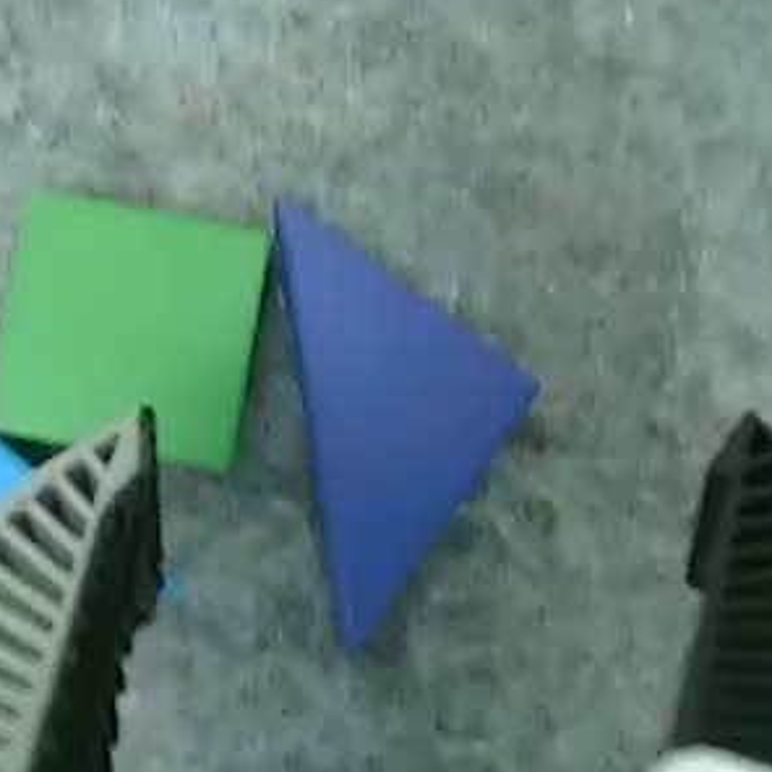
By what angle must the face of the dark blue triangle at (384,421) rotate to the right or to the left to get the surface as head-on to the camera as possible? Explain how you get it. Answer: Normal (right, down, forward): [0.18, -0.15, -0.97]
Result: turn it left by 10°
